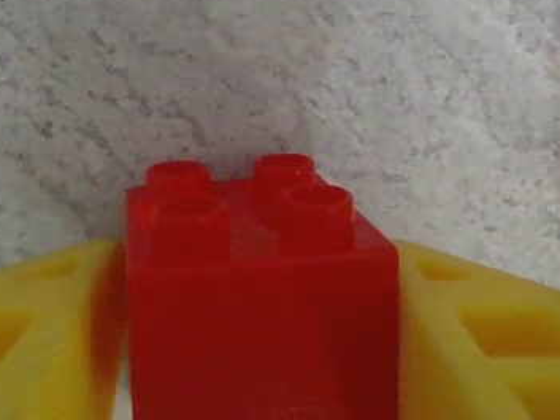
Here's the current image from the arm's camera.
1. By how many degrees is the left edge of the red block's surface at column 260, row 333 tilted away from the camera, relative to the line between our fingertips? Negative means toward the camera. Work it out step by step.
Normal (right, down, forward): [0.22, 0.31, -0.92]
Line between the fingertips: [1.00, -0.01, 0.05]
Result: -10
